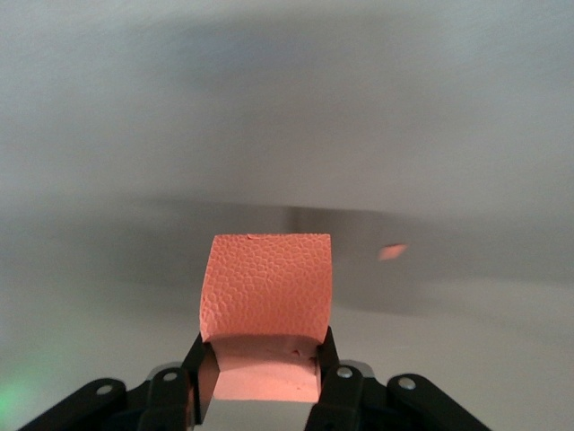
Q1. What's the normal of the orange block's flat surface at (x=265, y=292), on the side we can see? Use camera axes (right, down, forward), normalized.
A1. [-0.02, -0.67, -0.75]

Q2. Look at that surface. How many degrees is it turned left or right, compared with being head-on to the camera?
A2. 4° left

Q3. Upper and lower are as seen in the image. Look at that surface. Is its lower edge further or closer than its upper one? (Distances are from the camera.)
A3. closer

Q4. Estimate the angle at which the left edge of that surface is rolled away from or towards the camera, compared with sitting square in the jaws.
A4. 1° away

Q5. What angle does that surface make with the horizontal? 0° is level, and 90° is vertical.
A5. 70°

